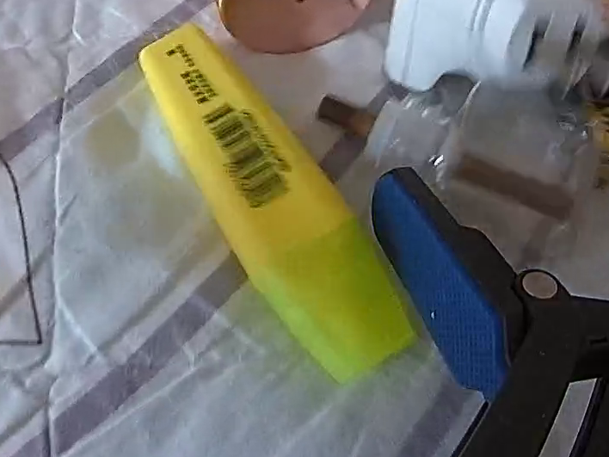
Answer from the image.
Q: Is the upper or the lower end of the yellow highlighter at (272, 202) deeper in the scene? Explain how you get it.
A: Ends: lower (376, 366); upper (165, 35)
Axis, upper to lower (right, down, forward): x=0.52, y=0.79, z=-0.31
Result: upper
